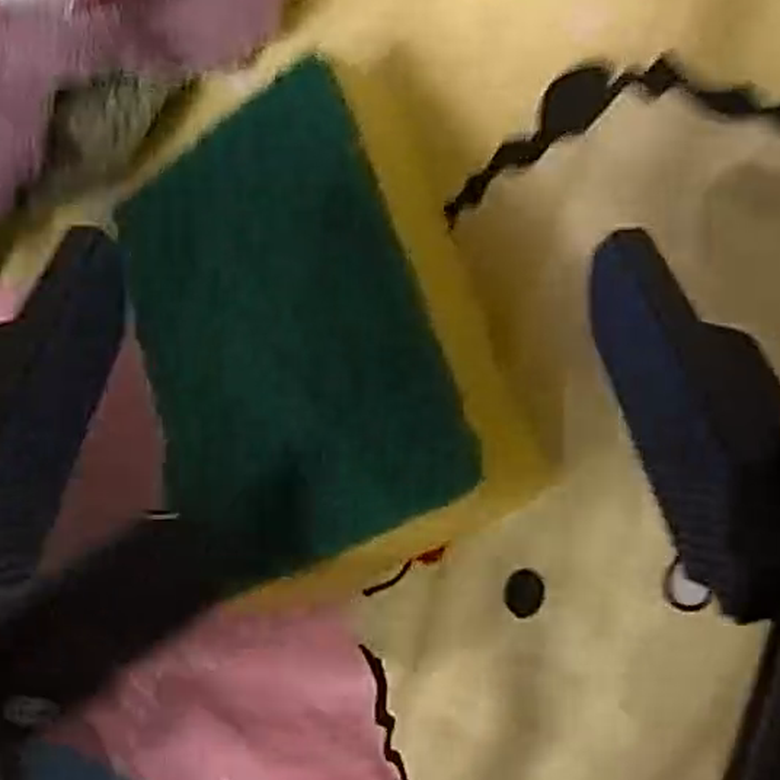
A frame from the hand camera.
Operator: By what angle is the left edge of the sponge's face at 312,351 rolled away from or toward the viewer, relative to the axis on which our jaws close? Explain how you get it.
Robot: Normal (right, down, forward): x=-0.48, y=-0.10, z=-0.87
Line between the fingertips: x=1.00, y=0.00, z=0.03
Result: away by 30°
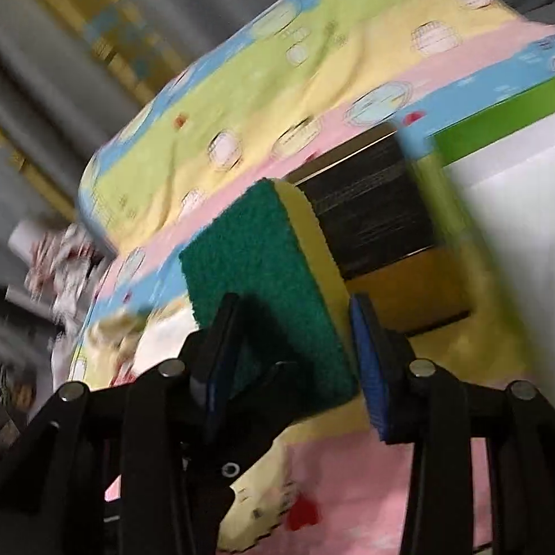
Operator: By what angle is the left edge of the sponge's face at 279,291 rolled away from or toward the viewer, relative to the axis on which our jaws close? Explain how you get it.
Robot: Normal (right, down, forward): x=-0.62, y=-0.03, z=-0.78
Line between the fingertips: x=1.00, y=0.01, z=-0.06
Result: away by 35°
